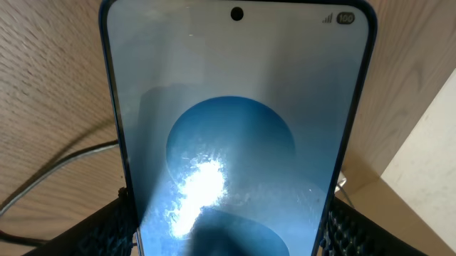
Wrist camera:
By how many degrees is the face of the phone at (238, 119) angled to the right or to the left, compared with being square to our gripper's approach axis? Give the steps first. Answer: Normal (right, down, forward): x=-0.04, y=0.36, z=-0.93
Fingers: x=0.01, y=-0.44, z=0.90
Result: 2° left
